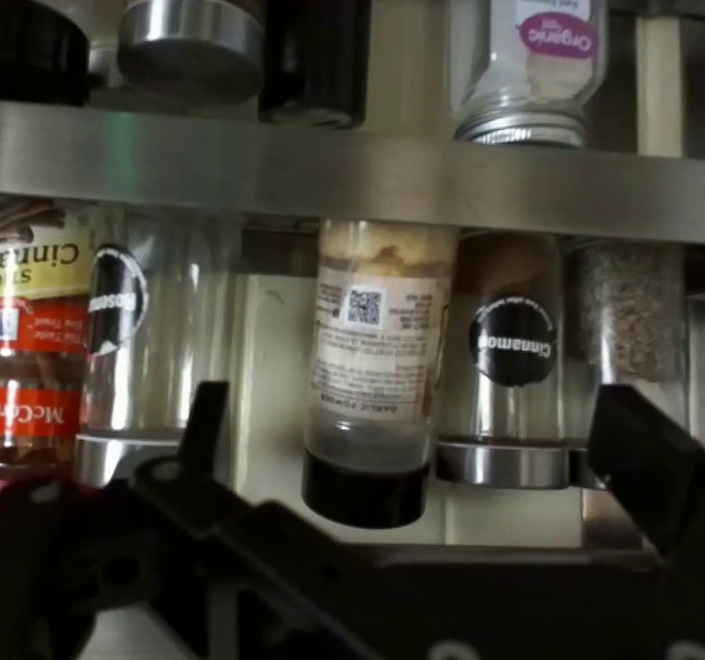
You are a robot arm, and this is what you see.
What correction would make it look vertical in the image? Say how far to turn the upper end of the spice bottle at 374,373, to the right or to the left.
turn it 4° to the left

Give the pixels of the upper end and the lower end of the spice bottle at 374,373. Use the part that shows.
383,221 and 364,528

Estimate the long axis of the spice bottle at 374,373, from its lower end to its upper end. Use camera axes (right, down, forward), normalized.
(0.06, -1.00, 0.02)

